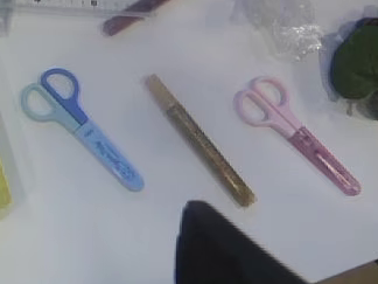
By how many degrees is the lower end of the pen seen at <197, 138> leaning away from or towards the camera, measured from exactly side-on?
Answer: 1 degree towards the camera.
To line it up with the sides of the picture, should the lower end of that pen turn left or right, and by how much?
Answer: Turn it 39 degrees left.
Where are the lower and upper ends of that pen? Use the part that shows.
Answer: <250, 204> and <147, 77>
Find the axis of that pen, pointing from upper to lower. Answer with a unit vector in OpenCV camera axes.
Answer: (0.61, 0.79, -0.01)
